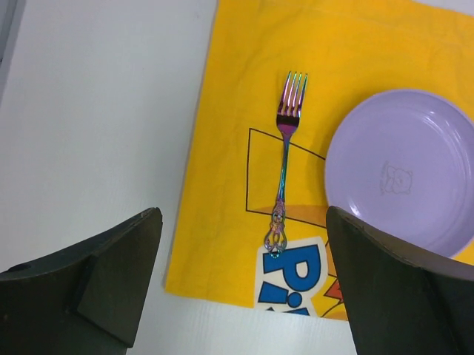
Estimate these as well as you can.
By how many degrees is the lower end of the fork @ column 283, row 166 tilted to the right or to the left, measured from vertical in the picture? 6° left
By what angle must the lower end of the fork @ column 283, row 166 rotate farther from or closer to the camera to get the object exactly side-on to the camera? turn it 6° farther from the camera
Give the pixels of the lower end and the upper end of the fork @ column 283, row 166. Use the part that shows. column 274, row 257 and column 293, row 71
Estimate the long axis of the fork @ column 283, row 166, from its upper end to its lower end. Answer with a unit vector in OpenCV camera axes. [-0.11, 0.99, -0.03]
